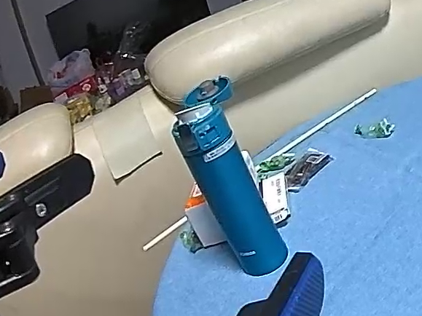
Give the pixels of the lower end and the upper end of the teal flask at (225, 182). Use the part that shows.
(271, 272) and (184, 89)
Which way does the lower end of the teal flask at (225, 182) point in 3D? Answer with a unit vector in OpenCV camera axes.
x=0.40, y=0.85, z=0.34
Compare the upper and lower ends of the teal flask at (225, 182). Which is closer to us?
The upper end.
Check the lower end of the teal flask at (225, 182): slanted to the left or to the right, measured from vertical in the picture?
To the right.
